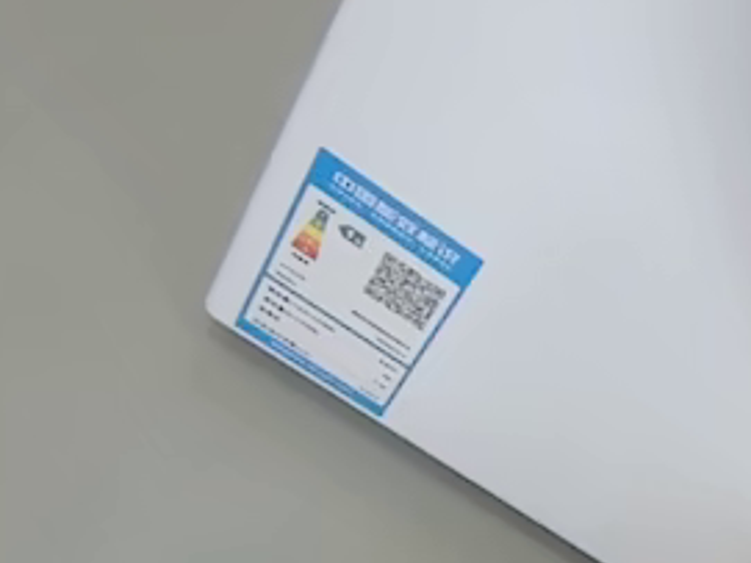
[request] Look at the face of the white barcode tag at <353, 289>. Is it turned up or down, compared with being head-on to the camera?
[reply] Down.
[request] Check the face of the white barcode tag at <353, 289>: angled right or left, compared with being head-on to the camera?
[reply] Left.
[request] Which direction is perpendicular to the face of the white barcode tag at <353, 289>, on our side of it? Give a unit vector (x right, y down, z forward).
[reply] (-0.49, 0.55, -0.68)
